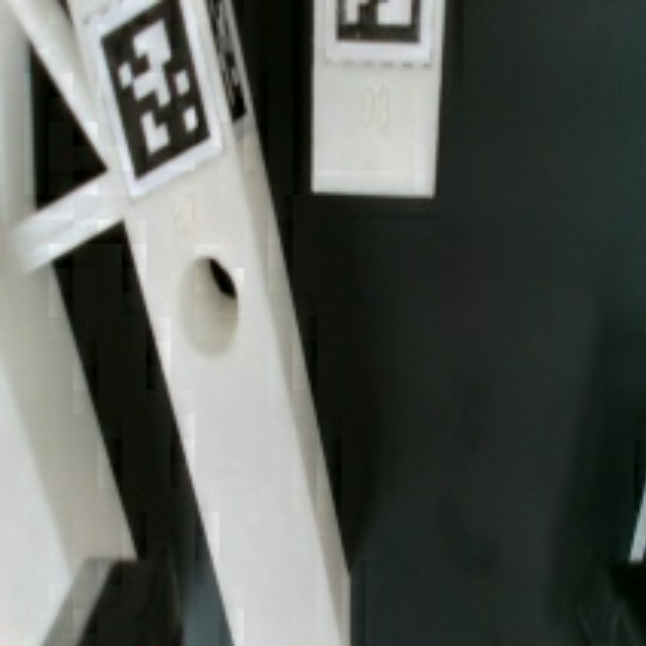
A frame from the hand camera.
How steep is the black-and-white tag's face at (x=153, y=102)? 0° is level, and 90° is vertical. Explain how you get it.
Normal (right, down, forward): (-0.04, 0.32, -0.94)
Up: (-0.04, 0.31, -0.95)
Result: 1 deg.
